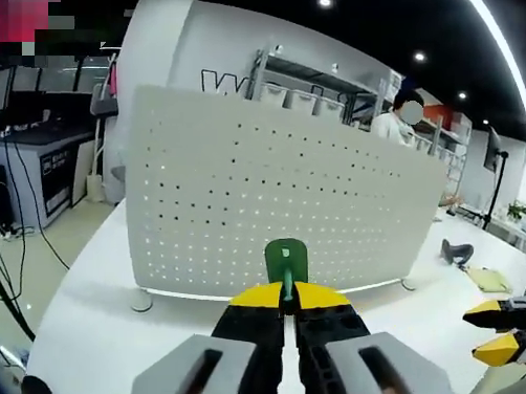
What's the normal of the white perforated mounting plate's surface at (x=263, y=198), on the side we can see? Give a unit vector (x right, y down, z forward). [0.20, 0.36, -0.91]
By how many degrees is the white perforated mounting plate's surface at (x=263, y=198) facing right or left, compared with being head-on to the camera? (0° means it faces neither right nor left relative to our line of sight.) right by 13°
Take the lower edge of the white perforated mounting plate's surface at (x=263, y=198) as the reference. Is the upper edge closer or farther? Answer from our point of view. closer
